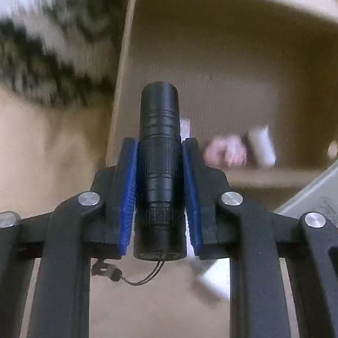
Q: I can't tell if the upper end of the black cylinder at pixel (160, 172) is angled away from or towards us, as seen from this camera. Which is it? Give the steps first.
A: Ends: upper (162, 82); lower (158, 260)
Axis, lower to upper (right, down, forward): (0.00, -0.90, 0.44)
Result: Away
